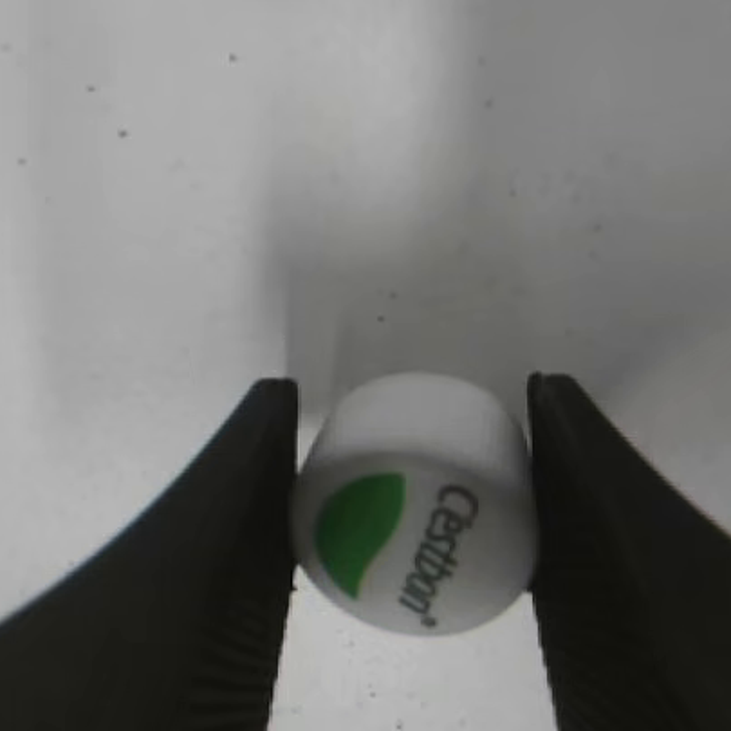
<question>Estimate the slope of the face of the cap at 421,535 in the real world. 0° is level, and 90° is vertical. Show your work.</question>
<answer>Normal (right, down, forward): [-0.19, 0.41, -0.89]
Up: [-0.16, 0.40, -0.90]
Result: 2°</answer>
